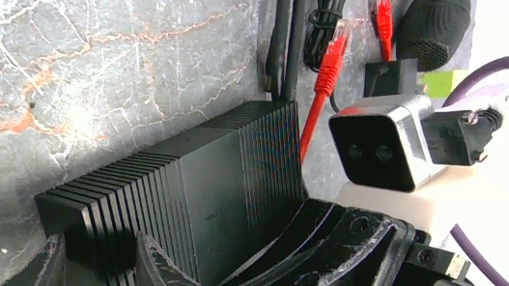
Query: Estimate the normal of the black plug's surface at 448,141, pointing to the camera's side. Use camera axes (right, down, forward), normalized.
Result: [-0.64, 0.39, -0.66]
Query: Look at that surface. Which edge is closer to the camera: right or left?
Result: Right.
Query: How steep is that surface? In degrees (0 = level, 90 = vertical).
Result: 80 degrees.
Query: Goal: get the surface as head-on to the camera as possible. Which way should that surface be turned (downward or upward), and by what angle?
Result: Turn it up by 24 degrees.
